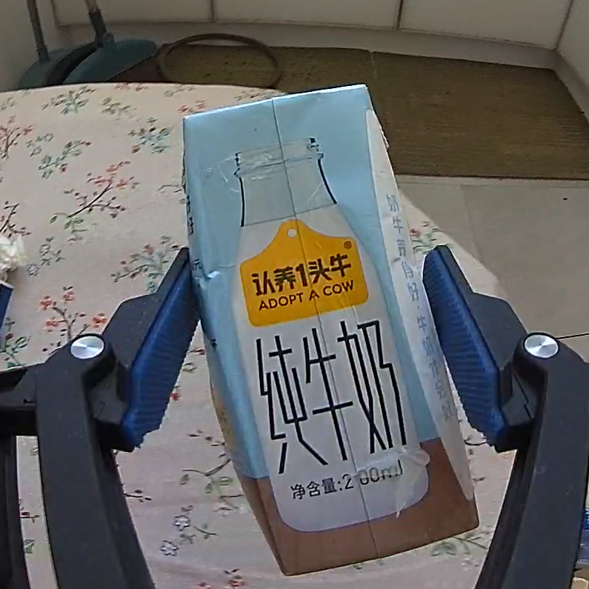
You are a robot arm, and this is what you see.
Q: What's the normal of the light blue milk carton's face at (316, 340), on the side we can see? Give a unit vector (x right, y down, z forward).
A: x=-0.08, y=-0.09, z=-0.99
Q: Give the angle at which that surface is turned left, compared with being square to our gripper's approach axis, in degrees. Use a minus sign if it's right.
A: 3
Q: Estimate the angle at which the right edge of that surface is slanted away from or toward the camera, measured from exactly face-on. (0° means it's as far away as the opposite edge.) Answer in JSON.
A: {"direction": "toward", "degrees": 2}
